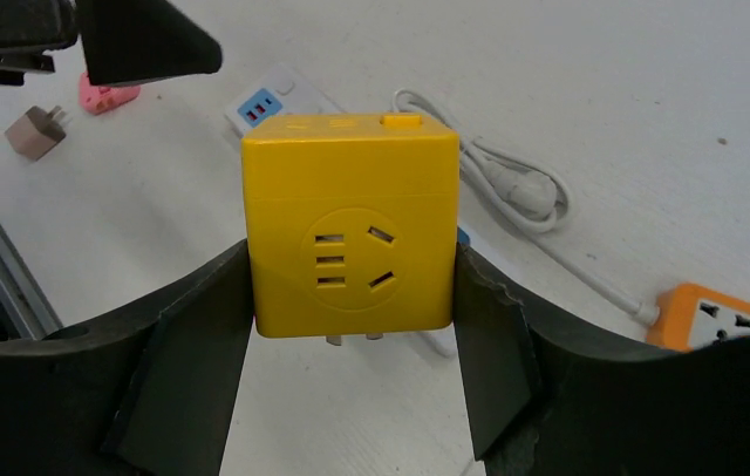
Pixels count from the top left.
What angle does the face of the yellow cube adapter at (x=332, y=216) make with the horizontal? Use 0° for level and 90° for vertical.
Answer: 42°
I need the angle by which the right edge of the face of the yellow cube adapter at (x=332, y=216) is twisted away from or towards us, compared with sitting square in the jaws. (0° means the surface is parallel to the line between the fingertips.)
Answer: 5° away from us
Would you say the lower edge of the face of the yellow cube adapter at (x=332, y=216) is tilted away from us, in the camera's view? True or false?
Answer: true
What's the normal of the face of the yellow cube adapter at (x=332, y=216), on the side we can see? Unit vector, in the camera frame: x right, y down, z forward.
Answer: (0.09, 0.34, -0.93)
